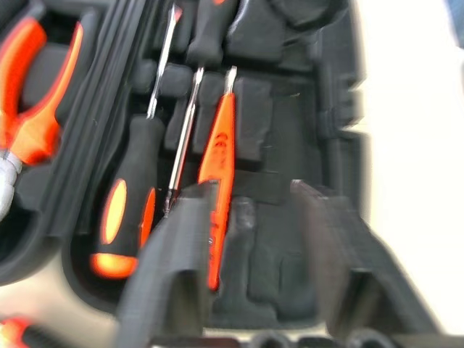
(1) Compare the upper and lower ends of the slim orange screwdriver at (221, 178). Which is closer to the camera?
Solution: lower
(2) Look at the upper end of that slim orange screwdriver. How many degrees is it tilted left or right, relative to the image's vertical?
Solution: right by 3 deg
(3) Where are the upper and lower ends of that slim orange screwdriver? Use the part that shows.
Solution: (226, 66) and (216, 290)
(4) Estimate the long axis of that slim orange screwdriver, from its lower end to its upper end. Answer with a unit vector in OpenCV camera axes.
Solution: (0.03, -0.94, 0.33)
